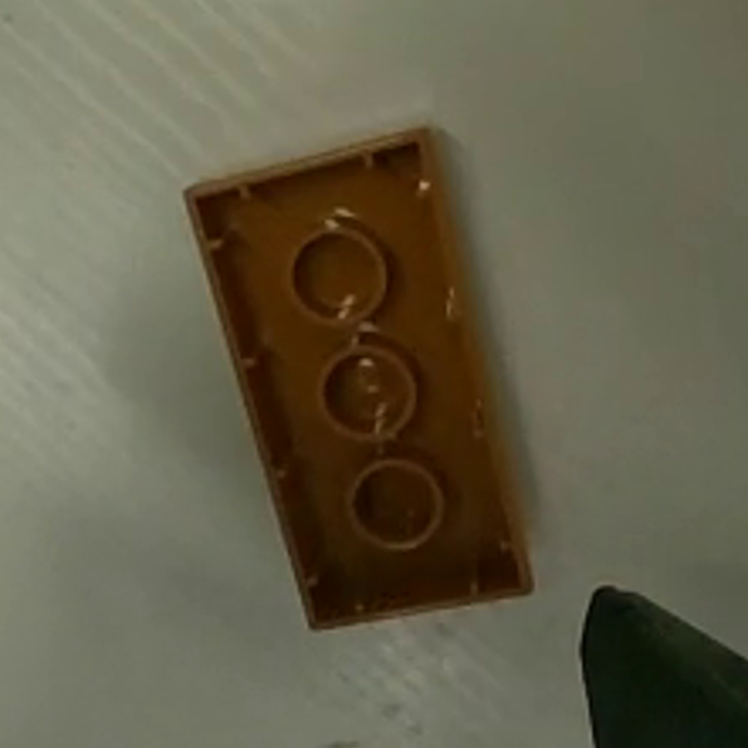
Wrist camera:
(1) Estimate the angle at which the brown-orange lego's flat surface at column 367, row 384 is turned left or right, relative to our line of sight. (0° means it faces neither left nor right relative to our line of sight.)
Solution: Left by 2 deg
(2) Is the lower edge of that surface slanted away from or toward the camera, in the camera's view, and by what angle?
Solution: Away by 15 deg
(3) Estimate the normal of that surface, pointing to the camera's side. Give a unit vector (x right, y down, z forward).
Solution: (-0.04, 0.26, -0.97)
